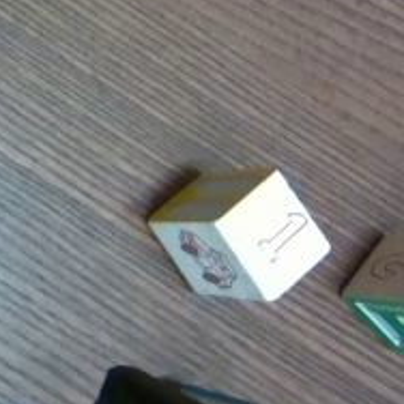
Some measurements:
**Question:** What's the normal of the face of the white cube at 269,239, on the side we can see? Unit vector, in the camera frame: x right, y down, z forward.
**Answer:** [0.64, -0.04, -0.76]

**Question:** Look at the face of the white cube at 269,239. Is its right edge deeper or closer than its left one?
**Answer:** deeper

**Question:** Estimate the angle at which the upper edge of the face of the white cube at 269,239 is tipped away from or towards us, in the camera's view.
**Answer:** 0°

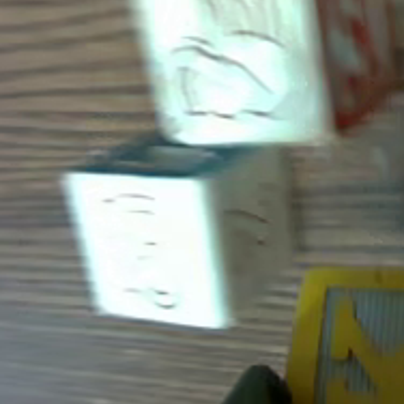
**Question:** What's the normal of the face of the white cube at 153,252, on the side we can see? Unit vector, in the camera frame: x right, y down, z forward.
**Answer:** [-0.54, 0.37, -0.76]

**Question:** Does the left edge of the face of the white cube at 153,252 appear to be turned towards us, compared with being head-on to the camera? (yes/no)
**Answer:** no

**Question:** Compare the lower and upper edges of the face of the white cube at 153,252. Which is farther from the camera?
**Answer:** lower

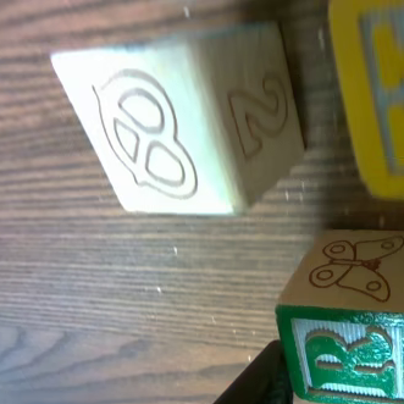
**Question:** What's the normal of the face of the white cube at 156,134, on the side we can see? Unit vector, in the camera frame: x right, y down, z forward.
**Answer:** [-0.55, 0.48, -0.68]

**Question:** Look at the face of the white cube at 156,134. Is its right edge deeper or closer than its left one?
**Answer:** closer

